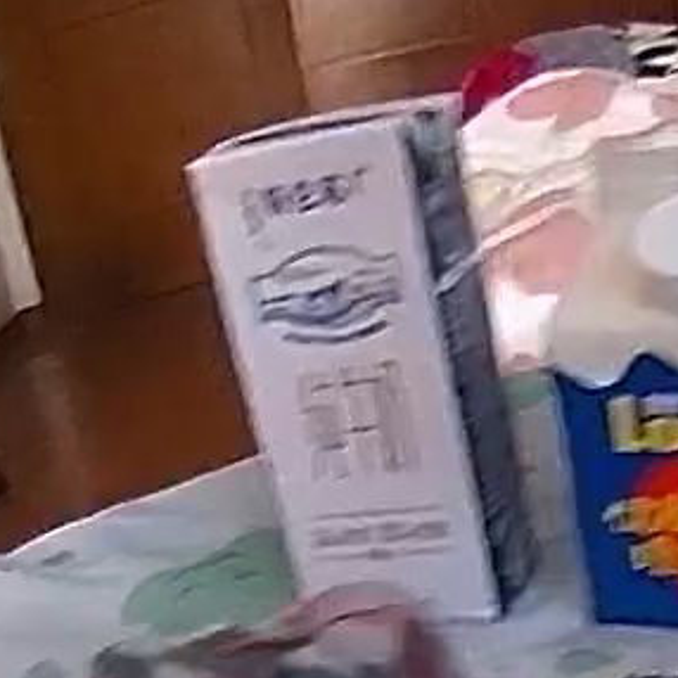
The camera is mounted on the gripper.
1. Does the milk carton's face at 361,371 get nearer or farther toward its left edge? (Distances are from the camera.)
Farther.
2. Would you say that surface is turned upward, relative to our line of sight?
No.
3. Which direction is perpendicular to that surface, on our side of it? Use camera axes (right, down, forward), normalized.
[-0.38, 0.31, -0.87]
